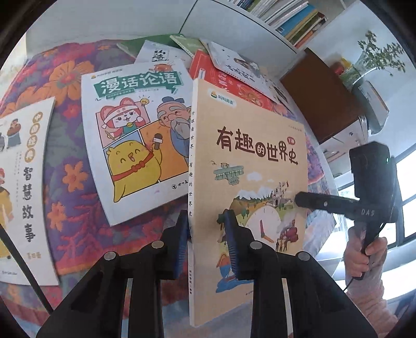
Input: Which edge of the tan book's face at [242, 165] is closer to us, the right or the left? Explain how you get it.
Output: Normal (right, down, forward): [0.46, -0.17, -0.87]
Result: left
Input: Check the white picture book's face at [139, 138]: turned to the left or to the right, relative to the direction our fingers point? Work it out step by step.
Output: Normal (right, down, forward): [0.42, -0.36, -0.83]
Fingers: [-0.02, -0.24, 0.97]
Result: right
